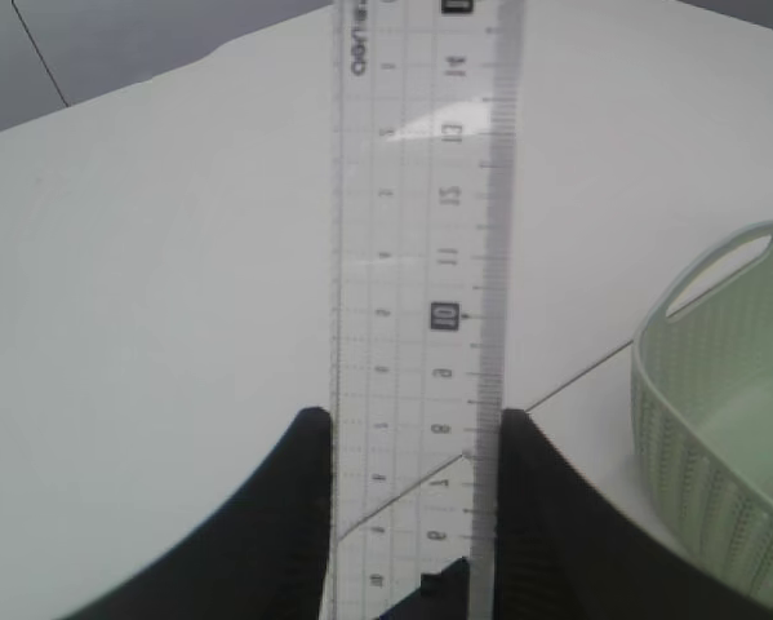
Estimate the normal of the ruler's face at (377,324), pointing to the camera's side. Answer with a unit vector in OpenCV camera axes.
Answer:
[-0.13, 0.20, -0.97]
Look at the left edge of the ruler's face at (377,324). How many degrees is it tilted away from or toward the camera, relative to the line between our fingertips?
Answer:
6° away from the camera
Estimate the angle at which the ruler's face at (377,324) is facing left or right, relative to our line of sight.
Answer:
8° left
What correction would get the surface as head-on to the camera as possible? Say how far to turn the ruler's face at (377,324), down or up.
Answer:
turn it 13° up
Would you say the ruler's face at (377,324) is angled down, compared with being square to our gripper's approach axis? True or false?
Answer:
false
